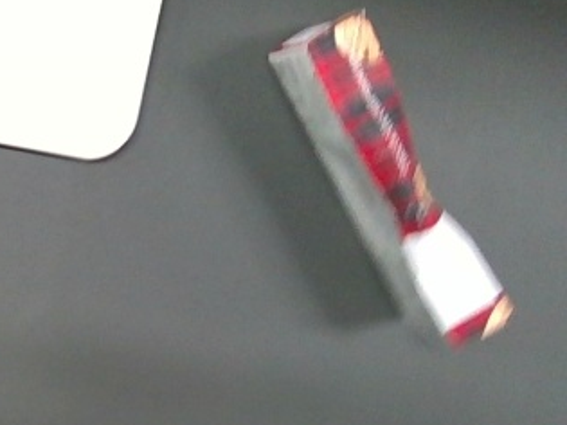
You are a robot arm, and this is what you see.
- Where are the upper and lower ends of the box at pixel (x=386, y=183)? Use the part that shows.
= (x=307, y=26) and (x=465, y=342)
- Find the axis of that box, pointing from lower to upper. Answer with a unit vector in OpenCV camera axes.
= [-0.46, -0.84, -0.28]
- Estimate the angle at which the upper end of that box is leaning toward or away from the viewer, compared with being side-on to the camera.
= Toward by 19°.
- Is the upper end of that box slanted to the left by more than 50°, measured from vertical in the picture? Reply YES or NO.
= NO
